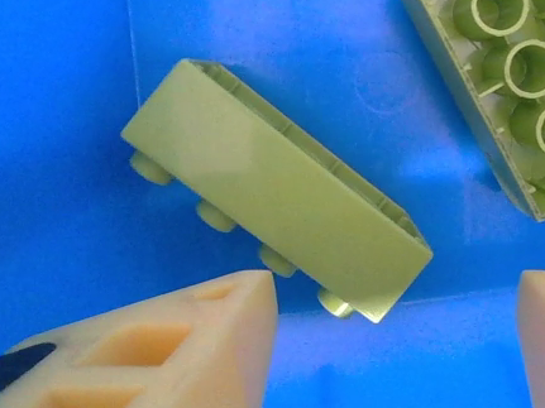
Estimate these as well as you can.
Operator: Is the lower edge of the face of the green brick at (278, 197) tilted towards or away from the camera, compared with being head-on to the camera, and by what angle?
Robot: 15 deg away.
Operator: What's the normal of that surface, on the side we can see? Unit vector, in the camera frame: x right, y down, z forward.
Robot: [-0.11, 0.27, -0.96]
